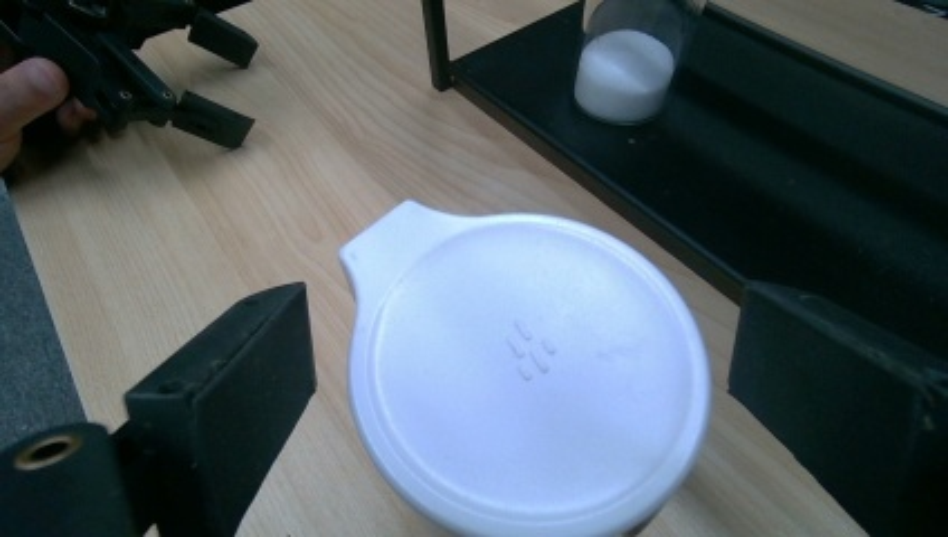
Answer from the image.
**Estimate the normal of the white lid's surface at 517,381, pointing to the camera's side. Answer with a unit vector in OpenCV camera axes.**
(-0.01, -0.53, -0.85)

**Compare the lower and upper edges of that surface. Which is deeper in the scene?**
upper

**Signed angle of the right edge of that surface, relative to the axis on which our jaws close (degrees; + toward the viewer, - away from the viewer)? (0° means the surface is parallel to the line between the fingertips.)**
1

